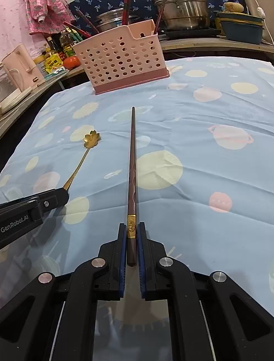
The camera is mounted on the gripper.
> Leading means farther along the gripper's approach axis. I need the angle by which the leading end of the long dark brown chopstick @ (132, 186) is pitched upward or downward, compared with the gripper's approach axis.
Up by 35°.
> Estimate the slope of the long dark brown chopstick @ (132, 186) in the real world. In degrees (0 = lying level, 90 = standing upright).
3°.
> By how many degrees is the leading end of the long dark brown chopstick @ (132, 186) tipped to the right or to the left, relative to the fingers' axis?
Right by 1°.
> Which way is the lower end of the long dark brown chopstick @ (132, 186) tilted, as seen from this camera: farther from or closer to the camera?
Closer.
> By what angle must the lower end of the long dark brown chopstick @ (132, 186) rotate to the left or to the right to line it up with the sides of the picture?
Turn it right by 1°.
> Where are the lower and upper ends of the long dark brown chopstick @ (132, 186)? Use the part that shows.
(131, 266) and (133, 107)
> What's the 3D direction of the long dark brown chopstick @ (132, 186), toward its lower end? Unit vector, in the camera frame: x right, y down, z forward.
(0.01, 0.74, -0.68)
